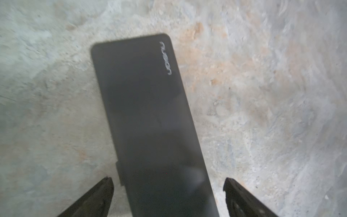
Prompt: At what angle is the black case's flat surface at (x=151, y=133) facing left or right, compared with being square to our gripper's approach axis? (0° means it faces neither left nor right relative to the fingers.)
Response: Right by 14°.

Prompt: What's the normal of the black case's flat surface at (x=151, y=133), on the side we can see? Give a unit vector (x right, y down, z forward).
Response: x=0.23, y=-0.15, z=-0.96

